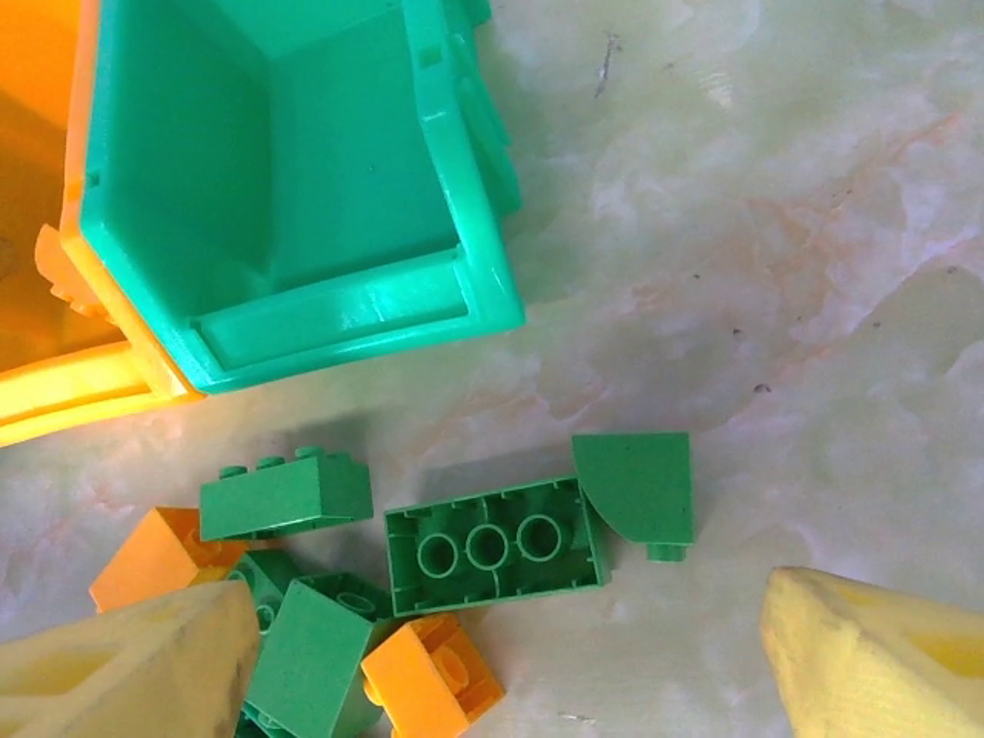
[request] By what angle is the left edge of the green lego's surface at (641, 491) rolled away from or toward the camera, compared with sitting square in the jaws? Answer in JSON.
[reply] {"direction": "away", "degrees": 17}
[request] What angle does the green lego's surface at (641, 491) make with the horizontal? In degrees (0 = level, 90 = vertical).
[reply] 1°
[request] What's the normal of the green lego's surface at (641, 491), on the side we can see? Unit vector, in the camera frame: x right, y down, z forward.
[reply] [-0.32, -0.24, -0.92]
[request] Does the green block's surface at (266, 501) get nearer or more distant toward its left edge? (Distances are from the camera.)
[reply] More distant
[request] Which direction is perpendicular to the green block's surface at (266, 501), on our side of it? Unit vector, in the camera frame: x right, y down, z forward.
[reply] [-0.33, -0.25, -0.91]
